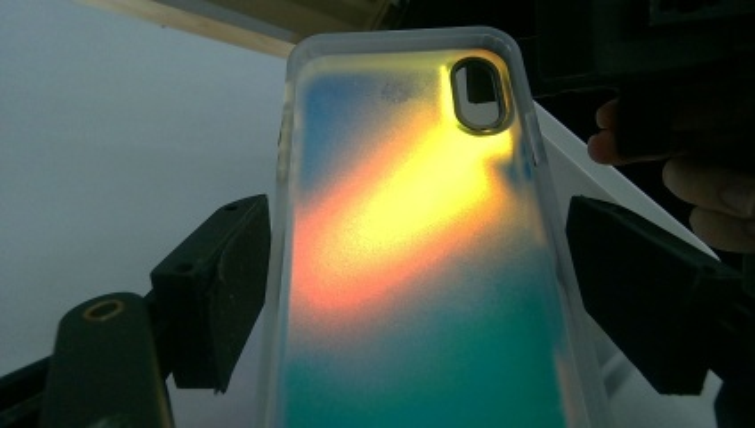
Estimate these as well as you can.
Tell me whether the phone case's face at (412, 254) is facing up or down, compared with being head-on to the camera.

Up

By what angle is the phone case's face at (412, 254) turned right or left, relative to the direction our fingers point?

Left by 1°

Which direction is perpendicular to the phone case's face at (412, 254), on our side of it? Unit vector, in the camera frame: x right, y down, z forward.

x=-0.01, y=-0.43, z=-0.90

